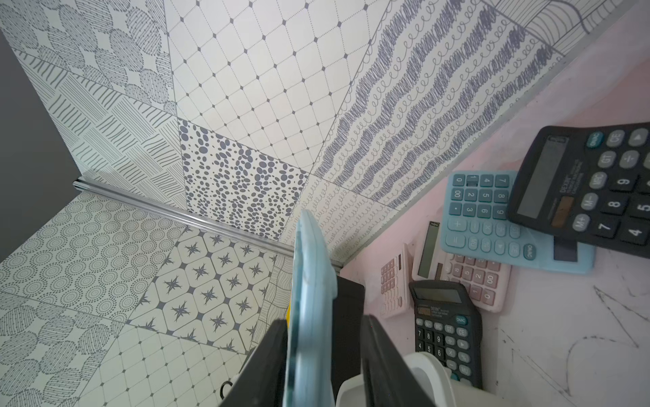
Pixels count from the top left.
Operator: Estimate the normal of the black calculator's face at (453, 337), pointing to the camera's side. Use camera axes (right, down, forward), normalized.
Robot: x=-0.94, y=-0.21, z=-0.26
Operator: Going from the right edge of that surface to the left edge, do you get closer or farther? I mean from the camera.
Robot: Farther.
